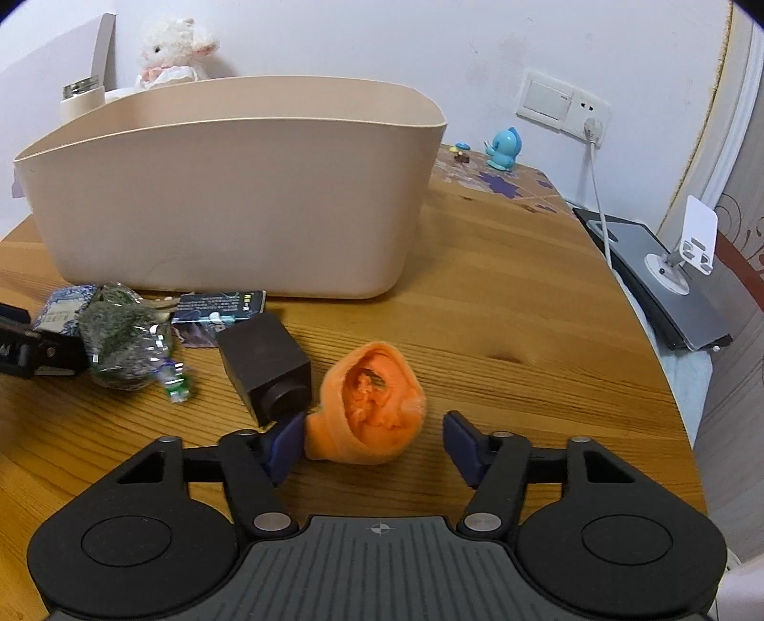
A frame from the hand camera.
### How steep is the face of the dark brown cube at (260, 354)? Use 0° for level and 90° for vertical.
2 degrees

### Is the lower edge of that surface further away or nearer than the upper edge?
nearer

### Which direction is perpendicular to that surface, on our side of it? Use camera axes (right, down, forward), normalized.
[0.12, -0.74, -0.66]

